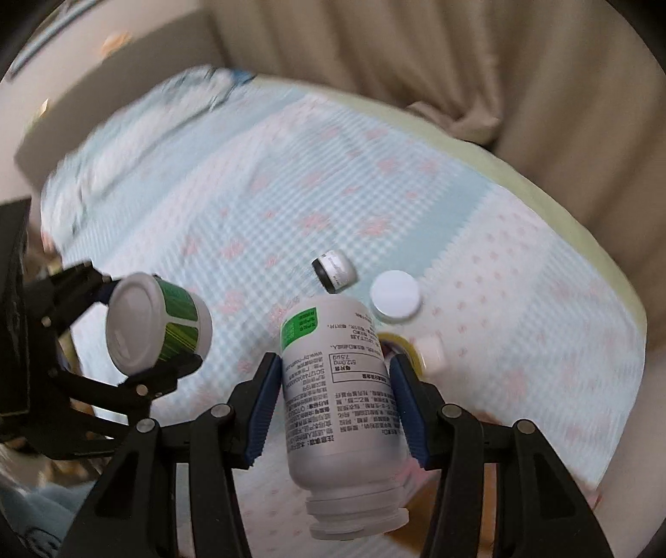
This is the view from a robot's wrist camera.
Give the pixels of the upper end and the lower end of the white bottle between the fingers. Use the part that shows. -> (323, 295) and (357, 538)
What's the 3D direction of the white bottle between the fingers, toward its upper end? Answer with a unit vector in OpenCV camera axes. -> x=-0.12, y=-0.75, z=0.65
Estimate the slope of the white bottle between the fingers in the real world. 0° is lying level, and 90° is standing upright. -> 14 deg.
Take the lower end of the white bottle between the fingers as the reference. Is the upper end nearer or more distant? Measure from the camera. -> More distant.
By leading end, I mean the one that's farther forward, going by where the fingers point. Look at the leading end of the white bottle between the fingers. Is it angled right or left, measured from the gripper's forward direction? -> Left.
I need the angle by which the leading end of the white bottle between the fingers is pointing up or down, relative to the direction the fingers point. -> Up by 37 deg.
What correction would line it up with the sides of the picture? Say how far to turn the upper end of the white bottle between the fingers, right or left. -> Turn it right by 8 deg.
